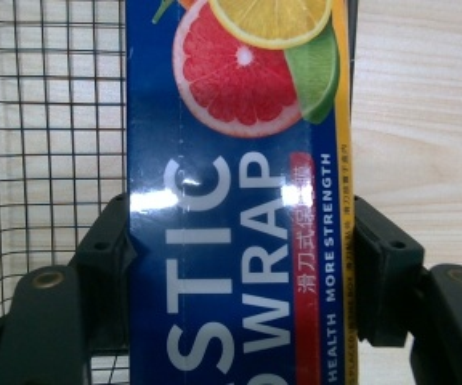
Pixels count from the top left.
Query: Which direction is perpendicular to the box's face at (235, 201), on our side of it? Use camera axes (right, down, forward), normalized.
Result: [0.08, -0.04, -1.00]
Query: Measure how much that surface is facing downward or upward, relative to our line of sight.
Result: up by 1°
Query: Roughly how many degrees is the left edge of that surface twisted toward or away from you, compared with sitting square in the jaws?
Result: 0°
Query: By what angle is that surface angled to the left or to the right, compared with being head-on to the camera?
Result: right by 5°
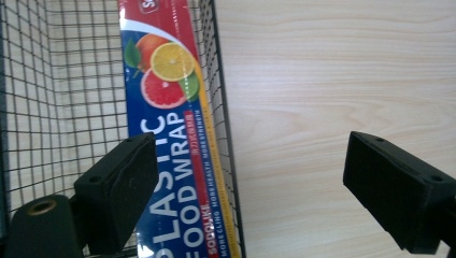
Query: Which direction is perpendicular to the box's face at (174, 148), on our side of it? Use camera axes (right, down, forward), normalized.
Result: [0.11, -0.34, -0.93]
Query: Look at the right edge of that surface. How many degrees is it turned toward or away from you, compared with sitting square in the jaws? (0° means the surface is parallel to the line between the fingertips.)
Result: away by 6°
